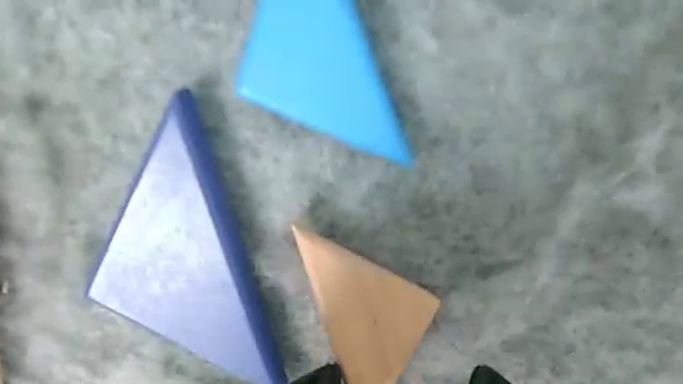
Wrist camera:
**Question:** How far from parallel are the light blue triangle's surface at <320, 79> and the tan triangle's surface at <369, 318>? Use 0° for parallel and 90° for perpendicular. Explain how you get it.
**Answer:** Normal (right, down, forward): (-0.09, 0.24, -0.97)
Other normal: (-0.08, 0.19, -0.98)
Result: 3°

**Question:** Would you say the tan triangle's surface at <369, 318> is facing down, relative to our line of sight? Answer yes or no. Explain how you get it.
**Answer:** Normal (right, down, forward): (-0.08, 0.19, -0.98)
Result: Yes

